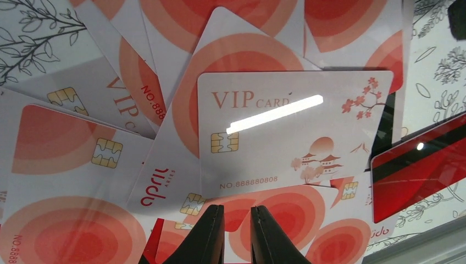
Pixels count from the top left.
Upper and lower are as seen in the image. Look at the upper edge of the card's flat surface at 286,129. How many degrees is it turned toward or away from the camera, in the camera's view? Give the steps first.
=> Normal (right, down, forward): x=0.25, y=0.41, z=-0.88
Result: 26° toward.
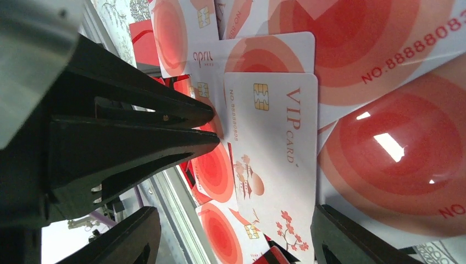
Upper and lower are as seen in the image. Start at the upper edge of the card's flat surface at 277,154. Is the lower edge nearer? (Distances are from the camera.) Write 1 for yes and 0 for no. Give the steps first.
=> Normal (right, down, forward): x=-0.79, y=0.26, z=-0.56
Result: 0
